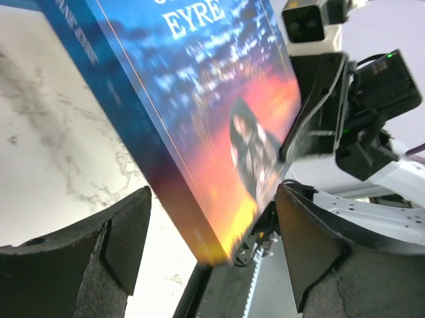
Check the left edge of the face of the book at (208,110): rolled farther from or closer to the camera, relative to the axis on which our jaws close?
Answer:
closer
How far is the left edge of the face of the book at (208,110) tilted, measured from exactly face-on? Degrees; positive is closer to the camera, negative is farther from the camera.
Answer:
49
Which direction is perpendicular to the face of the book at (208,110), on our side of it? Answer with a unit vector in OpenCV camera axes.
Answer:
(0.76, -0.02, -0.65)
